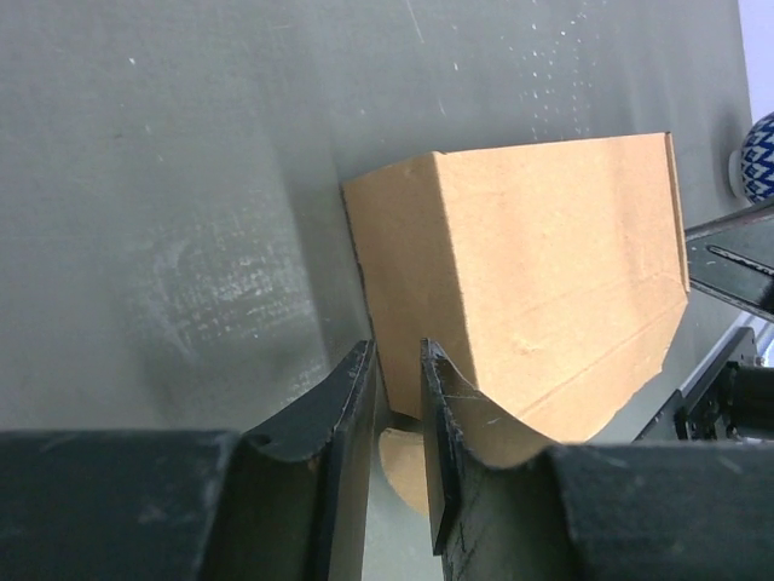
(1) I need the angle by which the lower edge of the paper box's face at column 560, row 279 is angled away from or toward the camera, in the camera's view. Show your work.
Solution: Normal (right, down, forward): [0.62, 0.00, -0.79]
Result: toward the camera by 2°
